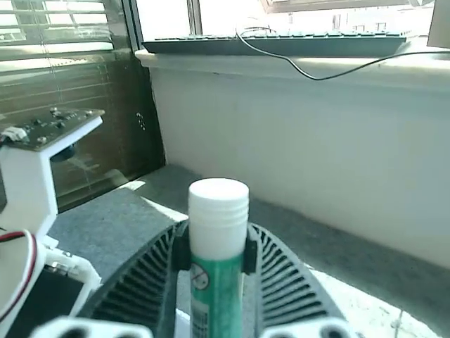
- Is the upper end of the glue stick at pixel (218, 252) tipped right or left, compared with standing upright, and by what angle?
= 9° right
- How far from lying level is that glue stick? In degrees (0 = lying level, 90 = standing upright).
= 76°
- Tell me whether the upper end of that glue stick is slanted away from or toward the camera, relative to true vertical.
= Away
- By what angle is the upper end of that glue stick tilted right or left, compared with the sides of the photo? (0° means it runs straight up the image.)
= 1° right
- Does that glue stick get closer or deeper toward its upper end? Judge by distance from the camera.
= Closer
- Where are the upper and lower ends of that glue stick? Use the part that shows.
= (219, 178) and (216, 337)
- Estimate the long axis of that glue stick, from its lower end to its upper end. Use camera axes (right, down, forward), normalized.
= [0.03, -0.97, -0.24]
